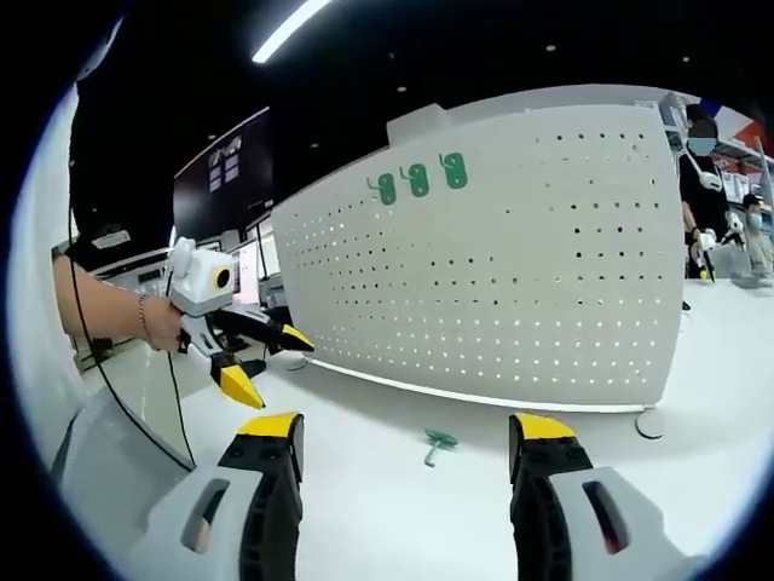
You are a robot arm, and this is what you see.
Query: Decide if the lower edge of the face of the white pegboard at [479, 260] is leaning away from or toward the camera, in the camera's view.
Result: Away.
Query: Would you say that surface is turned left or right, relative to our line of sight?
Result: Left.
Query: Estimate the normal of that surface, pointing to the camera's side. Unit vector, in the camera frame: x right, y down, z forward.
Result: (-0.60, 0.25, -0.76)
